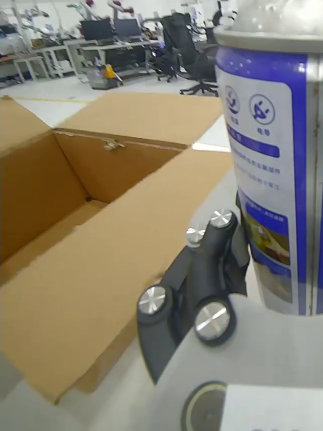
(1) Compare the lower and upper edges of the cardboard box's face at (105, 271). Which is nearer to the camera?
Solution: lower
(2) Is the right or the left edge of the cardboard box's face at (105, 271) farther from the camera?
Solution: left
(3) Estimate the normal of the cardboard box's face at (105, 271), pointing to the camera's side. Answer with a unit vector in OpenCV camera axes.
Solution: (-0.38, -0.73, -0.57)
